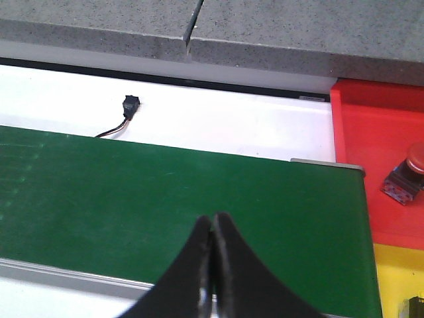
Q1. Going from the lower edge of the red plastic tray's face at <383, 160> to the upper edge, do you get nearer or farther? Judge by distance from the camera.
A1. Farther

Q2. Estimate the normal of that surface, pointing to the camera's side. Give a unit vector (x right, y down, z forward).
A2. x=0.02, y=-0.59, z=-0.81

